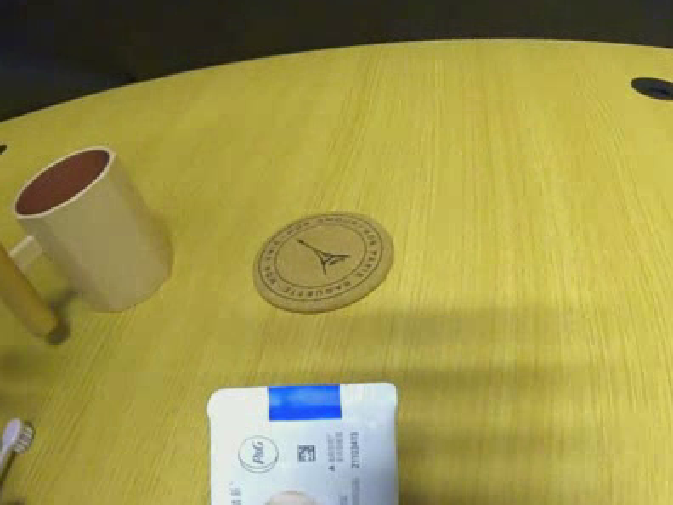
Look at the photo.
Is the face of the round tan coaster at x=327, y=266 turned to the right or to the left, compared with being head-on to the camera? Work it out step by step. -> Normal (right, down, forward): x=-0.23, y=-0.70, z=-0.68
Result: left
